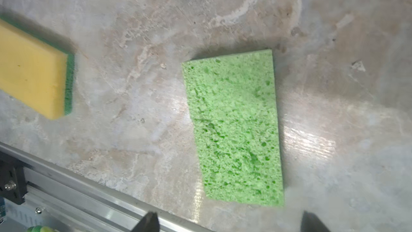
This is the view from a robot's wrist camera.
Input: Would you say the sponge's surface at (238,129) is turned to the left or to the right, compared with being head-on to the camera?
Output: left
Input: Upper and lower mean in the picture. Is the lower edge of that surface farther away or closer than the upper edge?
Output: farther away
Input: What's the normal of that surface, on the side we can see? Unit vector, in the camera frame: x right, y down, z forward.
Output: (-0.42, 0.33, -0.84)
